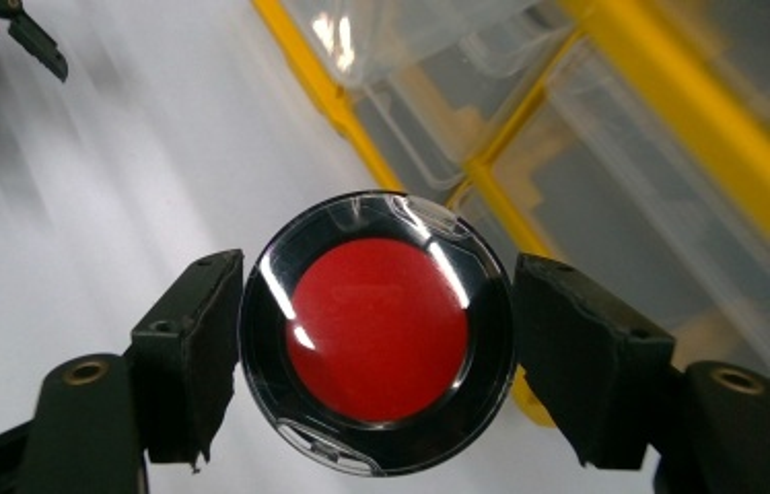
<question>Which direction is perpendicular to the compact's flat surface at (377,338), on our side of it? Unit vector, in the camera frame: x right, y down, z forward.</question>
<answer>(0.14, -0.07, -0.99)</answer>
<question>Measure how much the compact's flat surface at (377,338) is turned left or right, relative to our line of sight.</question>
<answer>Right by 7 degrees</answer>
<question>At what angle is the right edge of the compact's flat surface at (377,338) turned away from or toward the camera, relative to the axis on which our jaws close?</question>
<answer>Away by 1 degree</answer>
